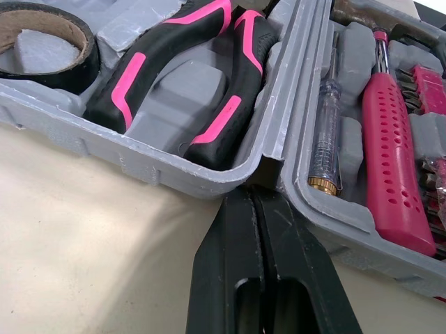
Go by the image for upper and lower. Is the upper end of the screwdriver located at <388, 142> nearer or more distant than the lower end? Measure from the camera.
More distant.
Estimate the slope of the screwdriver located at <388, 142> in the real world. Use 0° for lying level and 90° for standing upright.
0°.
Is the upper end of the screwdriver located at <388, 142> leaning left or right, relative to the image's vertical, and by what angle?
Left by 6°.
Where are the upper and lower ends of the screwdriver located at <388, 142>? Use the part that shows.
<376, 29> and <400, 254>
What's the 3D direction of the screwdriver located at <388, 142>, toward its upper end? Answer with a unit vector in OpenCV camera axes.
[0.30, -0.74, 0.60]
